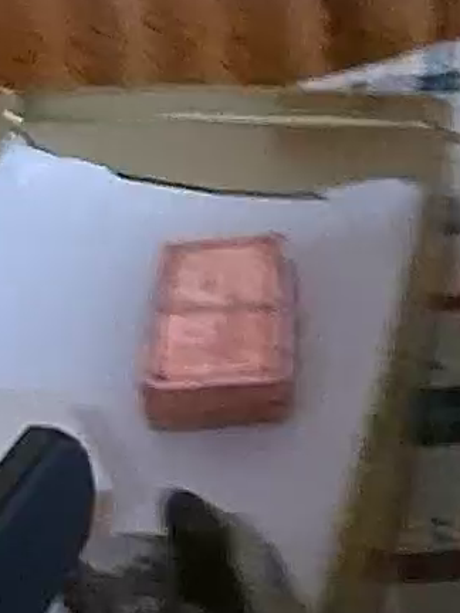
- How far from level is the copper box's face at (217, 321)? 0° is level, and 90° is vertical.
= 6°.
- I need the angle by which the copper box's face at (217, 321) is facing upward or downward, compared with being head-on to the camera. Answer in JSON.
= {"direction": "up", "degrees": 51}
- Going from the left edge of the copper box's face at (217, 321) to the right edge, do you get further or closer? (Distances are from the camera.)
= Closer.
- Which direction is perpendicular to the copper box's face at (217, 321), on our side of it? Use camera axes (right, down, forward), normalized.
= [-0.12, -0.78, -0.61]
